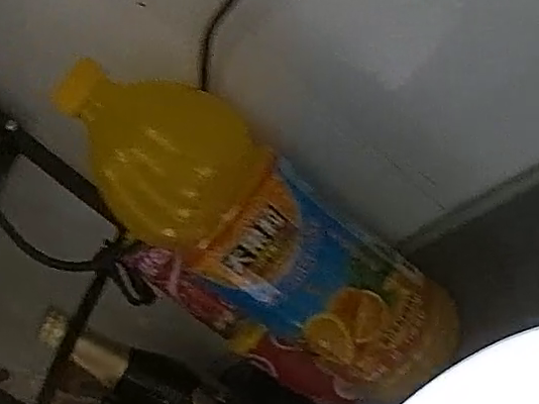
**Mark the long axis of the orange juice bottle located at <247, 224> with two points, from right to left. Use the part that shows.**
<440, 370> and <65, 74>

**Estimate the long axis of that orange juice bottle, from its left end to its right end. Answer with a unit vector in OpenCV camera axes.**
[0.78, 0.61, 0.15]

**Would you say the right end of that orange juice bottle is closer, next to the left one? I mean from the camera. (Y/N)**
N

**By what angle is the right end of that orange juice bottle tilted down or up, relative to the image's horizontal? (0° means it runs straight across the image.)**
down by 38°

